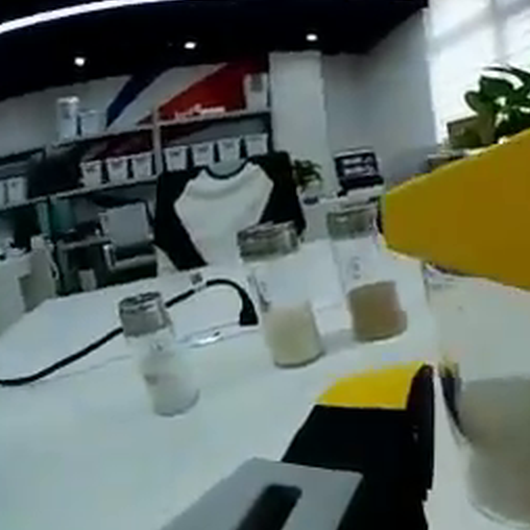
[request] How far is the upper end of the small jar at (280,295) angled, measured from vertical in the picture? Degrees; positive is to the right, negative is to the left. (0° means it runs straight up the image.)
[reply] -14
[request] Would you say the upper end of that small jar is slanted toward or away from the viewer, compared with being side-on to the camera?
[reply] Toward.
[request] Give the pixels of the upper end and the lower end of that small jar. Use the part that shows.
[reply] (266,223) and (300,365)
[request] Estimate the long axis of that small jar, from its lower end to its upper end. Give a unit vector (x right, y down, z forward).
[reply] [-0.19, -0.97, -0.17]
